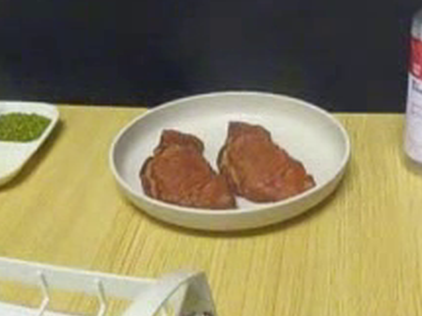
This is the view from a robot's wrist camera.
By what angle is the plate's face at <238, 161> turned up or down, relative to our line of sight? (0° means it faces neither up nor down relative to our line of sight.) Up by 57°
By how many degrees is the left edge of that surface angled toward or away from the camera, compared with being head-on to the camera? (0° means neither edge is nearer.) Away by 7°
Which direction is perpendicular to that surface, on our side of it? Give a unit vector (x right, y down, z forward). [-0.09, -0.84, -0.54]
